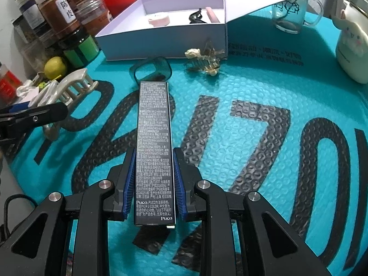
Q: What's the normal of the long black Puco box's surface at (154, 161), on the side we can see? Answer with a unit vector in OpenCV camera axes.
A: x=0.16, y=-0.45, z=-0.88
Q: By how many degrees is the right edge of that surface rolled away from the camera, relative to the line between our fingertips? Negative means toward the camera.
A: 0
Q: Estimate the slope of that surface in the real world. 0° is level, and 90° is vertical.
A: 17°
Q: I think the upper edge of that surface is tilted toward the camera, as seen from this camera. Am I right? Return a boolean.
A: False
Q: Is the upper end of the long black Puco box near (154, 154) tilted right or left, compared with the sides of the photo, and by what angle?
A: 0°
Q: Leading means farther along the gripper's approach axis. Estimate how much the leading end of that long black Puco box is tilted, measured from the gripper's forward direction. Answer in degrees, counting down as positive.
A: -38
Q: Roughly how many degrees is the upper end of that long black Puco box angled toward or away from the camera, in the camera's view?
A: Away from the camera by 26°
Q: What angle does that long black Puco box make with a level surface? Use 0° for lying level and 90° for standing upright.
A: 3°
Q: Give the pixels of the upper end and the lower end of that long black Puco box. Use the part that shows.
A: (154, 81) and (153, 226)
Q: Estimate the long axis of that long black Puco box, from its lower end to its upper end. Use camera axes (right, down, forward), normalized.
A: x=-0.09, y=-0.89, z=0.44
